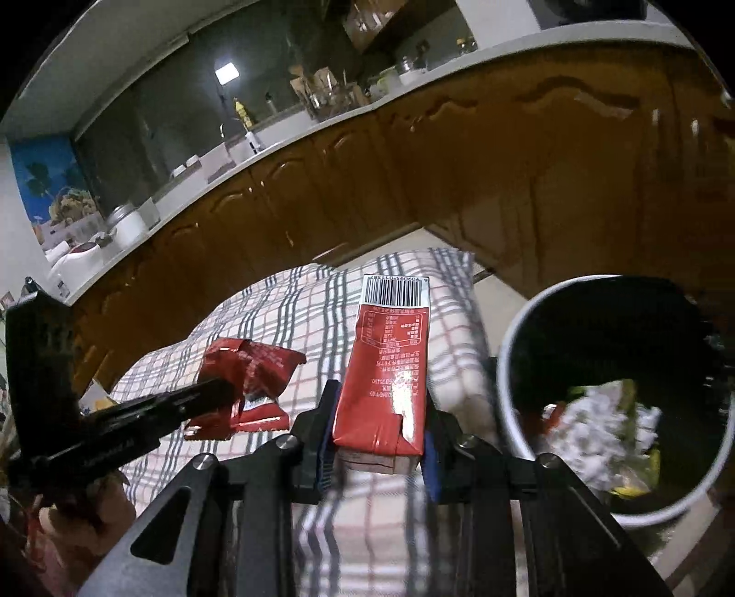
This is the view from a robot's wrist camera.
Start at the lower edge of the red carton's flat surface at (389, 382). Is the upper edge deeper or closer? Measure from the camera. Deeper
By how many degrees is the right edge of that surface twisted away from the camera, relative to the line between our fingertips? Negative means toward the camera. -7
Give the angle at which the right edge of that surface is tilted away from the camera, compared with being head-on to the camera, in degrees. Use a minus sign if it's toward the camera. -4
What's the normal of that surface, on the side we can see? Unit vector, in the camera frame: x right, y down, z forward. x=-0.13, y=-0.70, z=-0.70
